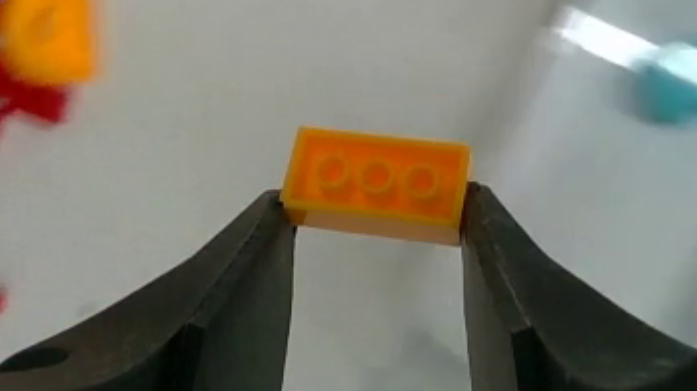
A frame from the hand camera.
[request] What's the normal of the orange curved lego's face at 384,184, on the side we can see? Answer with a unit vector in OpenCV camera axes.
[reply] x=-0.12, y=-0.39, z=-0.91
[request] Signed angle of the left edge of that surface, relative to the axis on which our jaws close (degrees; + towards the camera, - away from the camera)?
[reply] -3
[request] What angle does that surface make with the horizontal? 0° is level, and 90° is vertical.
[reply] 31°
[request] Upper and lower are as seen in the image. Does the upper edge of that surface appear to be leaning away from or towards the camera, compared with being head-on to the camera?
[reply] away from the camera
